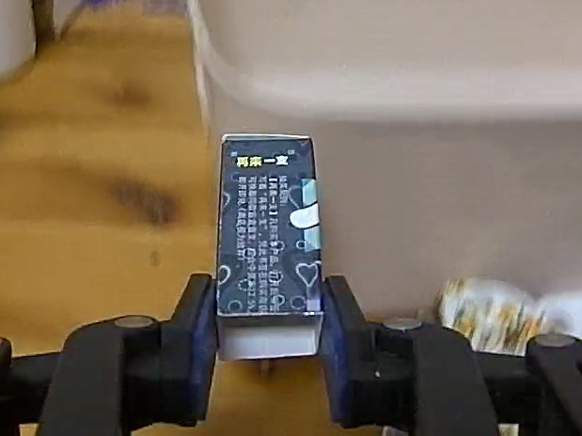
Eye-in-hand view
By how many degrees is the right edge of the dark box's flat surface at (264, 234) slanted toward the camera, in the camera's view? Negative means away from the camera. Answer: 0
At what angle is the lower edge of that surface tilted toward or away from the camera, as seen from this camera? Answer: 33 deg toward the camera
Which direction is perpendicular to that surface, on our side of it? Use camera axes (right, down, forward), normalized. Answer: (0.03, -0.56, -0.82)
